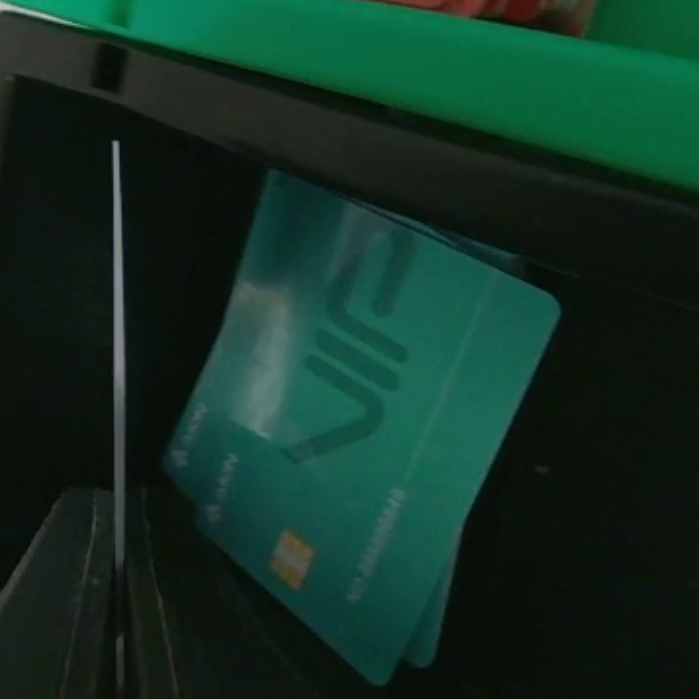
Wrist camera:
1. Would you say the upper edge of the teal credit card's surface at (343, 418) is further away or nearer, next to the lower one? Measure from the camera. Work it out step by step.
Normal (right, down, forward): [-0.52, 0.13, -0.84]
Result: nearer
